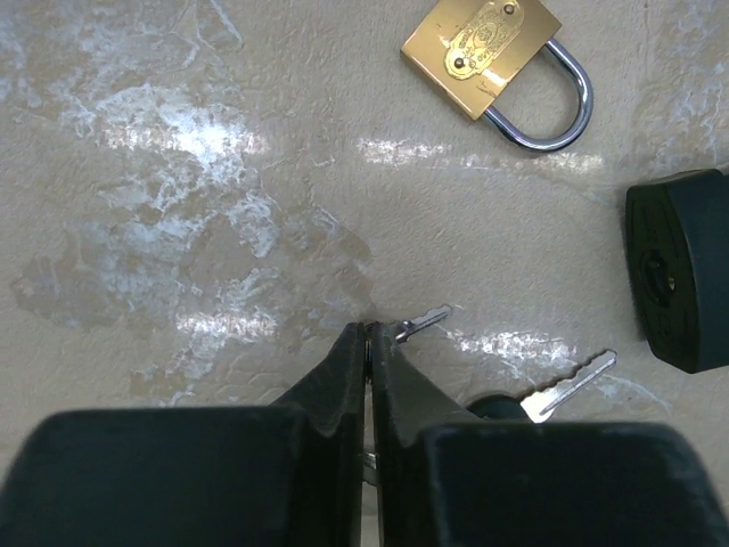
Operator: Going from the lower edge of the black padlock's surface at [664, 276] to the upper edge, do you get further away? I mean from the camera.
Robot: No
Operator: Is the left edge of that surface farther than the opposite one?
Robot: Yes
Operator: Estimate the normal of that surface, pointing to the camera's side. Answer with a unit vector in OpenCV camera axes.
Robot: (-0.97, 0.24, 0.00)
